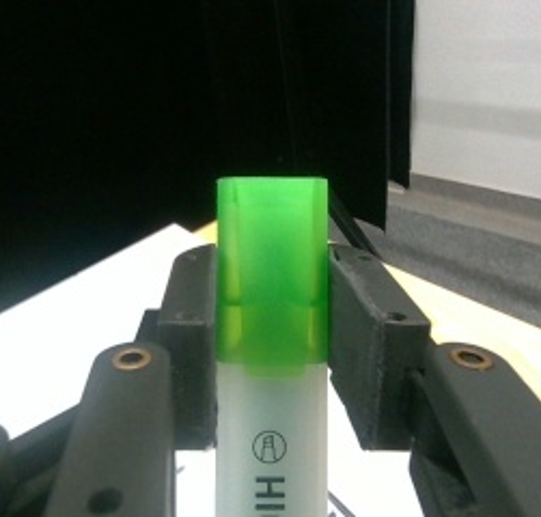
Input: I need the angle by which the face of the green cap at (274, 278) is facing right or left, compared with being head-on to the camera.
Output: 7° right
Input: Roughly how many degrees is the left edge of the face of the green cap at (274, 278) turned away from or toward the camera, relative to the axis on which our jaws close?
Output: 1° toward the camera
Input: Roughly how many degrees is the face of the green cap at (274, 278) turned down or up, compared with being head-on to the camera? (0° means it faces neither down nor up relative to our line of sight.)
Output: 4° down
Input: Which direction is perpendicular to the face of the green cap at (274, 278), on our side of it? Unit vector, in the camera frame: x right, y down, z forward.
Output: [0.11, 0.02, -0.99]
